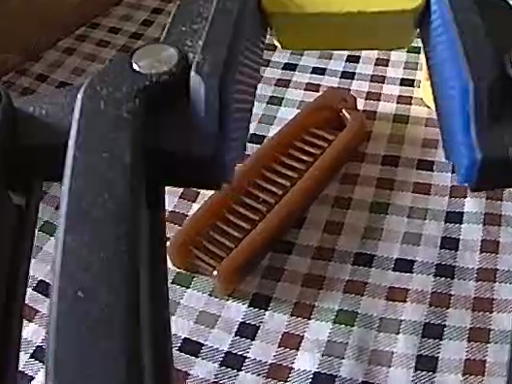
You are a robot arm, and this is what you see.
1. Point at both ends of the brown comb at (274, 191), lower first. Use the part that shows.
(187, 278) and (357, 97)
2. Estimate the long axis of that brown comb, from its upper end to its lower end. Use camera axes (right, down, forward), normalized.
[-0.60, 0.67, -0.44]
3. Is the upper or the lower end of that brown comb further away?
upper
